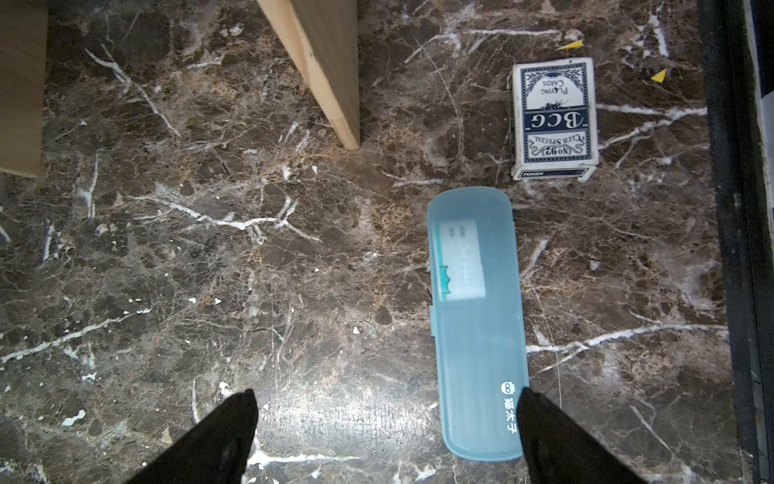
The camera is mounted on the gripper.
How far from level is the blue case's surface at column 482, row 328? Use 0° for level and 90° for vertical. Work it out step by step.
Normal (right, down, forward): [-0.10, -0.09, -0.99]
Up: [-0.11, -0.09, -0.99]
Result: 1 deg

